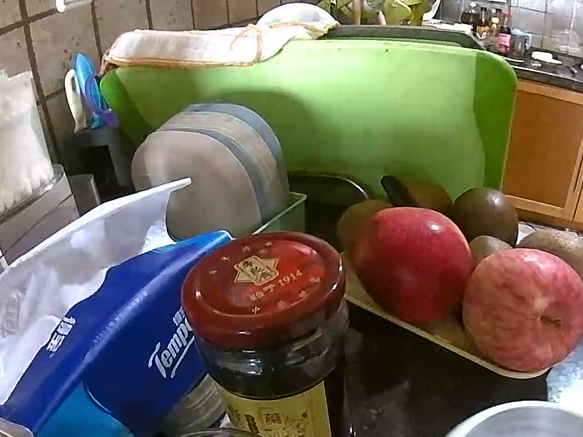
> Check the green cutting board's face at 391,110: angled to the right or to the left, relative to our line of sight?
To the left.
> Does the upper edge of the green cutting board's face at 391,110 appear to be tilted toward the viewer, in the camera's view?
Yes.
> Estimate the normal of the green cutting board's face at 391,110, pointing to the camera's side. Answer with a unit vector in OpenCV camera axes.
(-0.33, 0.72, -0.61)
